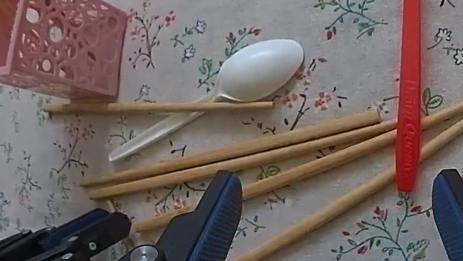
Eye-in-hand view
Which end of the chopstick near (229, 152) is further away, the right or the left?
The left end
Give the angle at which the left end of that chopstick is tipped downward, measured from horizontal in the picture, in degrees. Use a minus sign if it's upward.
13
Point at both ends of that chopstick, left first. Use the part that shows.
(80, 184) and (380, 115)
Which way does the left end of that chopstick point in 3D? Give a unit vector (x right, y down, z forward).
(-0.85, 0.22, 0.48)
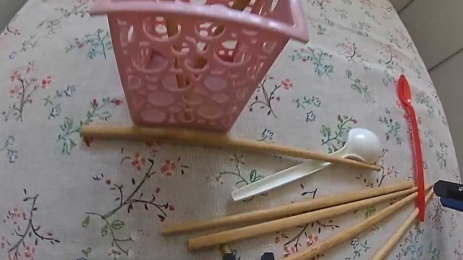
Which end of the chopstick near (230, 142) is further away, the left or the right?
The right end
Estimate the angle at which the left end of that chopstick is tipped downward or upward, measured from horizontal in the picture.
Upward by 7 degrees
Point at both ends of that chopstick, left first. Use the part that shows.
(80, 131) and (380, 169)
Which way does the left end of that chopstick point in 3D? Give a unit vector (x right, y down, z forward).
(-0.98, -0.14, -0.17)
